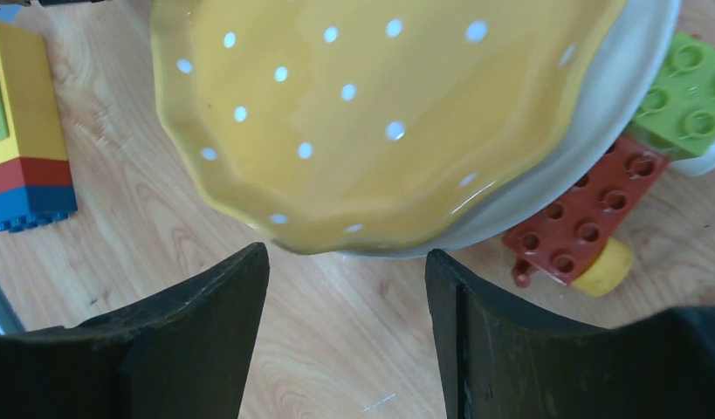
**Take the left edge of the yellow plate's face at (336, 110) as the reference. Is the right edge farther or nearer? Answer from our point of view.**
Nearer

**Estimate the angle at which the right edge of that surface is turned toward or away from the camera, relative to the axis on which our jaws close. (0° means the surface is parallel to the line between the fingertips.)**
20° toward the camera

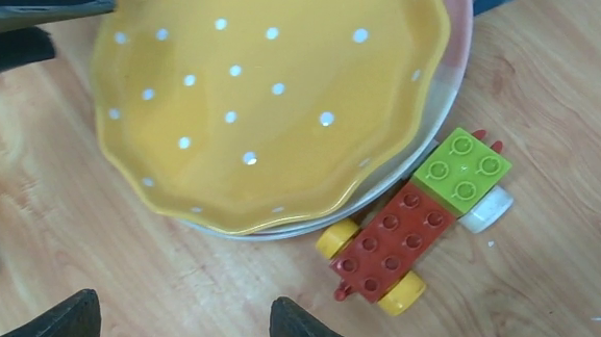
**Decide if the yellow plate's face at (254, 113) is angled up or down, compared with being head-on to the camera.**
Up

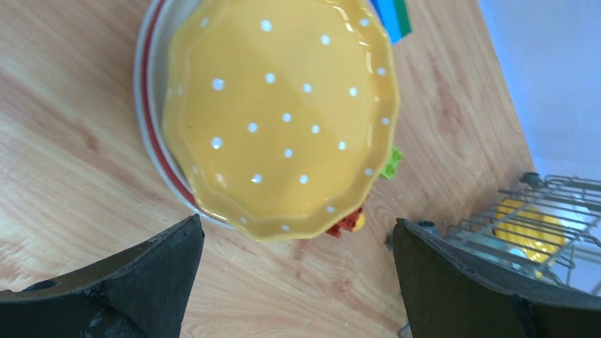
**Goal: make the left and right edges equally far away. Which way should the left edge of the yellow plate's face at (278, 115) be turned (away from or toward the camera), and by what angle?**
Turn it 30° away from the camera

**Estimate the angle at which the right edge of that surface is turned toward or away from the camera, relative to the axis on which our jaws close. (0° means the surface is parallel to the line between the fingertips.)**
34° away from the camera

